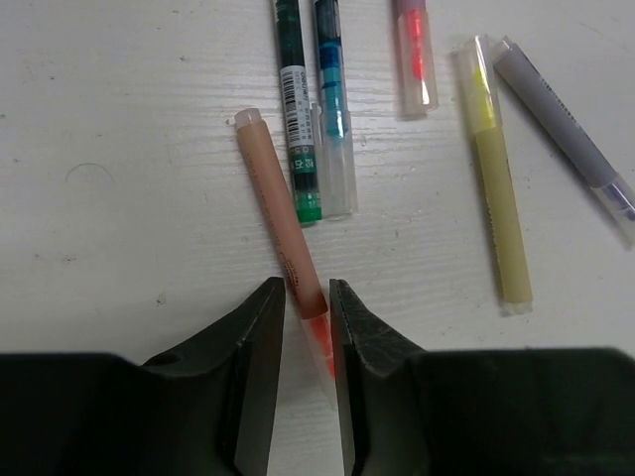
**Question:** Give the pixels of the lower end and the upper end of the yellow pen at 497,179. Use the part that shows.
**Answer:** 520,313 and 471,38

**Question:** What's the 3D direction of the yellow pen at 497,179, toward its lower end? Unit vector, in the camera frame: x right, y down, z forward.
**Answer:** [0.19, 0.98, 0.03]

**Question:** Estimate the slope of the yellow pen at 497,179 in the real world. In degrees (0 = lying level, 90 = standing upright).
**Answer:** 1 degree.

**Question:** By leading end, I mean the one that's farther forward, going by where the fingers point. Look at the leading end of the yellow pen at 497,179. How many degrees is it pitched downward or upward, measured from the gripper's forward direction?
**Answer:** 41 degrees upward.

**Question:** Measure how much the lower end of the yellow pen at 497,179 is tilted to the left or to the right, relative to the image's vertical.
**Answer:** 10 degrees to the right.

